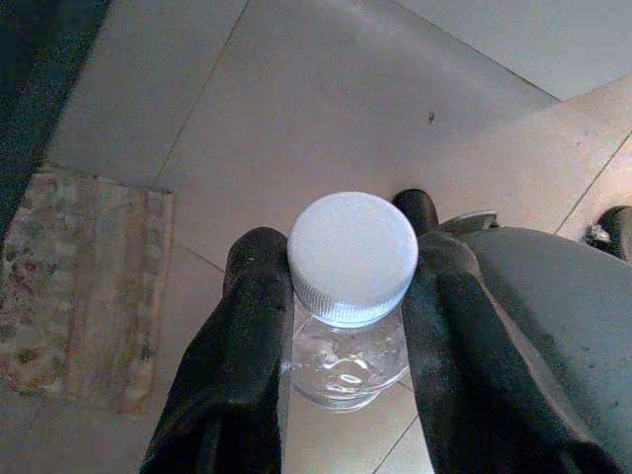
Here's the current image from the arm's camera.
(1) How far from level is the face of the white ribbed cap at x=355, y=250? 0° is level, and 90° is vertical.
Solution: 33 deg
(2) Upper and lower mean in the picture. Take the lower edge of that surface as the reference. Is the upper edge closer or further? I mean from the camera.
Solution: further
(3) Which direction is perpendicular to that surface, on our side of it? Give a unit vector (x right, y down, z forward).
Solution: x=-0.01, y=-0.42, z=-0.91
